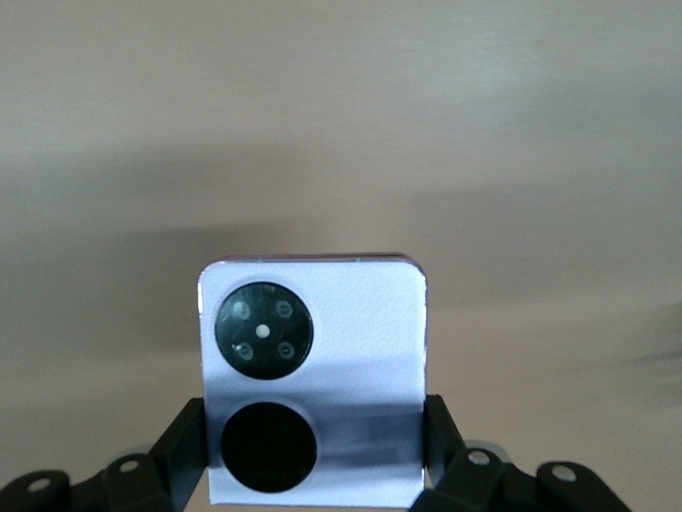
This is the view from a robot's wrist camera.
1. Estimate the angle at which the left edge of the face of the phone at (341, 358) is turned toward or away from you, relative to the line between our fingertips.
toward by 2°
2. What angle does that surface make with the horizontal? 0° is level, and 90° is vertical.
15°
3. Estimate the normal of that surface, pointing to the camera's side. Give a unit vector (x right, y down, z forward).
(0.03, 0.05, -1.00)
